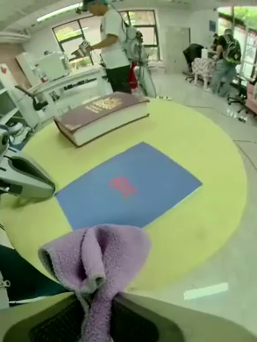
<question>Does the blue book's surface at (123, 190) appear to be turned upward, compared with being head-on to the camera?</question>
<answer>yes</answer>
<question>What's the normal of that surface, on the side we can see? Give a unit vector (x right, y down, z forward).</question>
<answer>(-0.07, -0.71, -0.70)</answer>
